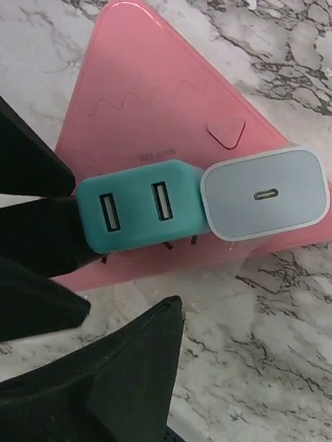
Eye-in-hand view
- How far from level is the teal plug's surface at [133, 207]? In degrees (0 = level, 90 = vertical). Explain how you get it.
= Normal (right, down, forward): (-0.26, 0.05, -0.96)
Up: (-0.28, -0.06, -0.96)
Result: 6°.
